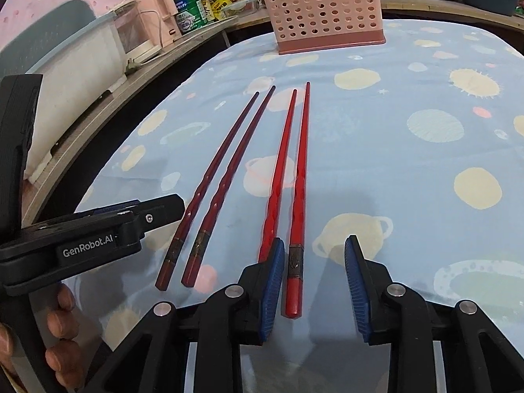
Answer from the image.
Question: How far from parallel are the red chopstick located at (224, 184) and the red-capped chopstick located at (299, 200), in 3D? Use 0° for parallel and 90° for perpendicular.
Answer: 6°

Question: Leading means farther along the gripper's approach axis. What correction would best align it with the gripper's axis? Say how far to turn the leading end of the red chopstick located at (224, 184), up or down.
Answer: Turn it 35° down

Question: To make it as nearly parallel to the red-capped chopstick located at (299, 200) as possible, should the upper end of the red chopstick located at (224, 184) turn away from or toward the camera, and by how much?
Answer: Turn it 4° away from the camera

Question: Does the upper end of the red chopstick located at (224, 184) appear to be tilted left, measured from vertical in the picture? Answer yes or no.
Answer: No

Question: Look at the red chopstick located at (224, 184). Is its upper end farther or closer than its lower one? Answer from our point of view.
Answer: Farther

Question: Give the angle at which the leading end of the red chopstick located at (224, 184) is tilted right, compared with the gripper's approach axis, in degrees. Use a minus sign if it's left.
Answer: 8

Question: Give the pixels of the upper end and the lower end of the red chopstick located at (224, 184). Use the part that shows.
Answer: (274, 86) and (186, 286)

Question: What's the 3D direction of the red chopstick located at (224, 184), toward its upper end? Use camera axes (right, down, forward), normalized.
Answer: x=0.25, y=-0.79, z=0.56

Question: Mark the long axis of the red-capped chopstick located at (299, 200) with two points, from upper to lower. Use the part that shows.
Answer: (308, 82) and (293, 318)

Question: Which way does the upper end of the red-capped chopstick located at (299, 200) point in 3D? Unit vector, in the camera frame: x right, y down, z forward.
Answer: x=0.15, y=-0.78, z=0.61

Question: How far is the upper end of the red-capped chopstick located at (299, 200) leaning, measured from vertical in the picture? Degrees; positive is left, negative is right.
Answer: -4

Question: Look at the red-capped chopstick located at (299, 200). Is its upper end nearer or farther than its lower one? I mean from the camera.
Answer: Farther

